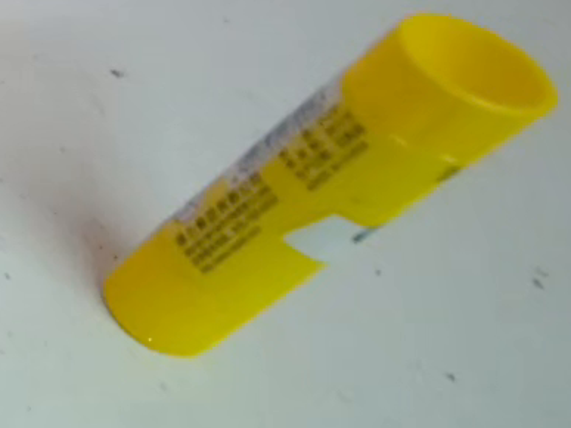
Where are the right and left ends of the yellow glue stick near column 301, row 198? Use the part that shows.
column 503, row 39 and column 129, row 333
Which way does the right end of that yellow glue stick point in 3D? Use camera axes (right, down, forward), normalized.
[0.58, -0.59, -0.56]
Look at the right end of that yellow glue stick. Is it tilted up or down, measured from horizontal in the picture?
Up.
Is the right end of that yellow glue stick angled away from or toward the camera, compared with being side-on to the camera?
Toward the camera.
